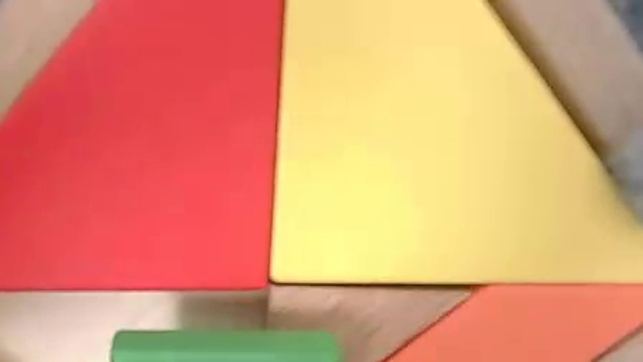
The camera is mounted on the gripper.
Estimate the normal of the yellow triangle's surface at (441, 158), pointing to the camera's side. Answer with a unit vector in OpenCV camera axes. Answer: x=0.18, y=0.20, z=-0.96
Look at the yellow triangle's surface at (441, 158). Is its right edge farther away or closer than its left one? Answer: farther away
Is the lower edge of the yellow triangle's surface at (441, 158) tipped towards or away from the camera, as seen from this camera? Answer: away
